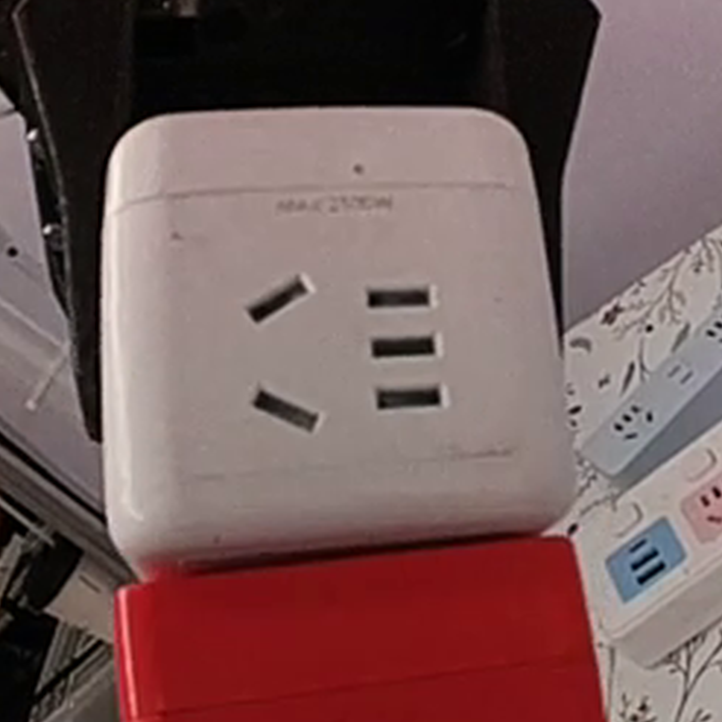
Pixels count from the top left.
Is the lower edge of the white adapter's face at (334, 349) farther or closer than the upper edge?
Closer
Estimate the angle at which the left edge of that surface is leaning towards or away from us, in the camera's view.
4 degrees towards us
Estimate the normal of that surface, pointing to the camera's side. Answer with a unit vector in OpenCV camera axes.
[0.09, -0.33, -0.94]
